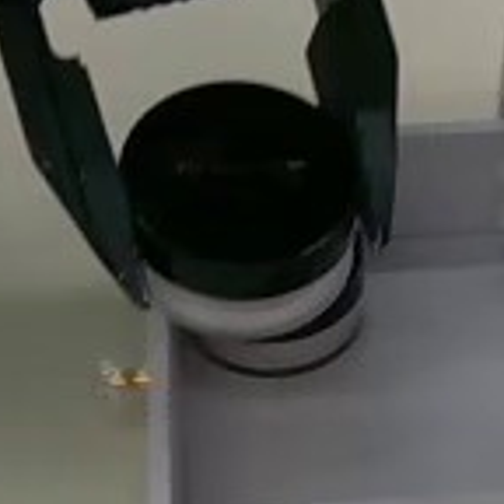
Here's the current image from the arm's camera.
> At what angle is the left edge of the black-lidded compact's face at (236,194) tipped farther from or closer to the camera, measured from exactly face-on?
7° closer.
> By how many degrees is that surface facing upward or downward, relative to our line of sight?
27° up.
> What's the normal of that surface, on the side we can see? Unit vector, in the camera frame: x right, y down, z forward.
[0.12, -0.42, -0.90]
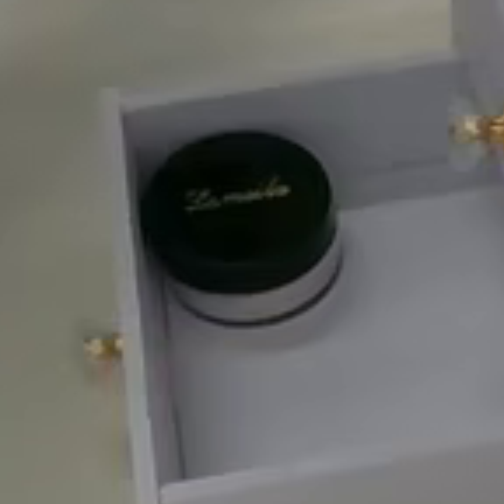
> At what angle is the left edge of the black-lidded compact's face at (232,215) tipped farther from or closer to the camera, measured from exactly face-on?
9° farther.
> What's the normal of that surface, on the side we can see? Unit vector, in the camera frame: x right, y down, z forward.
[-0.12, -0.62, -0.77]
